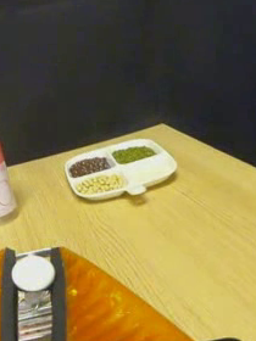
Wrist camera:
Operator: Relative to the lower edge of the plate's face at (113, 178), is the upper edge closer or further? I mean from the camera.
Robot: Further.
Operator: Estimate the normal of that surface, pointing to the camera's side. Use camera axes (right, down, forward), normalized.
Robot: [-0.18, -0.85, -0.49]
